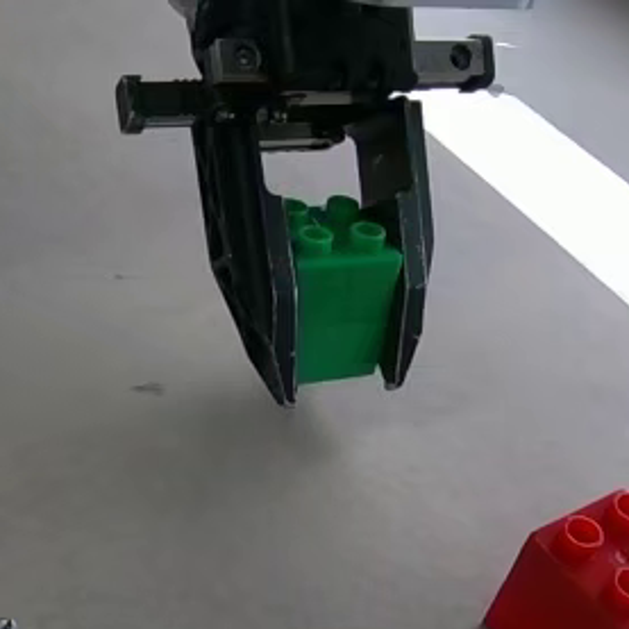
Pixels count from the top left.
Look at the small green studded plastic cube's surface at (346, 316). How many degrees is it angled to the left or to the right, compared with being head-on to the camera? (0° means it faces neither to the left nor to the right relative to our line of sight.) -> 17 deg right.
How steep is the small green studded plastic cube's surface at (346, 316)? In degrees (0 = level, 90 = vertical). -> 76 deg.
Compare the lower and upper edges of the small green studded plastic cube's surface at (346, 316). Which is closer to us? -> Upper.
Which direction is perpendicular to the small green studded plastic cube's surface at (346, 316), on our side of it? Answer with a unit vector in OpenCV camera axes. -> [0.23, 0.42, -0.88]
